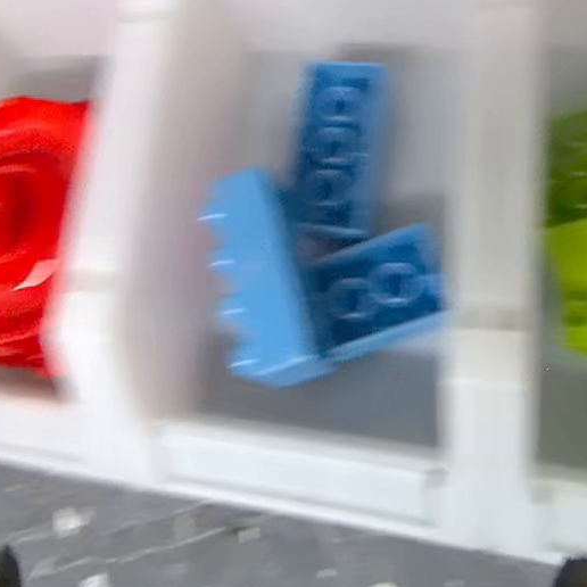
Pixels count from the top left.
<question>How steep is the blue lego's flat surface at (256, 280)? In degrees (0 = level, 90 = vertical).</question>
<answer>3°.</answer>
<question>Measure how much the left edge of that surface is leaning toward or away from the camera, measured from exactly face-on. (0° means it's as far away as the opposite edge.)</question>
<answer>22° away.</answer>
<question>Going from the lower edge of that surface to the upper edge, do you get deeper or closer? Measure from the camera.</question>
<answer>Deeper.</answer>
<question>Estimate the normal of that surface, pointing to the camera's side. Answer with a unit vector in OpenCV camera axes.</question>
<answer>x=-0.33, y=-0.17, z=-0.93</answer>
